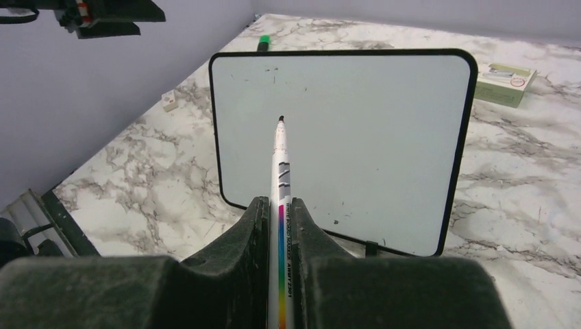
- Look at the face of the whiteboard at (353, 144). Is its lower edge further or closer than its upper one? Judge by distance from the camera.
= Further.
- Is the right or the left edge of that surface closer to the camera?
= Right.
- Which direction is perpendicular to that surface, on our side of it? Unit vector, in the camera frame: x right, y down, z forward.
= (-0.50, 0.30, -0.81)
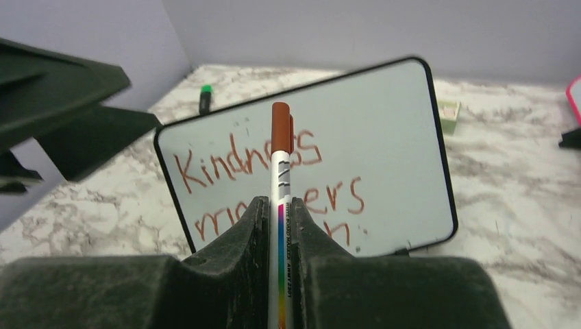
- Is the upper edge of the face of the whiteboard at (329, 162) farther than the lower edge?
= No.
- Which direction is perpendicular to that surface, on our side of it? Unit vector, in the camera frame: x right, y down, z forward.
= (-0.01, 0.15, -0.99)
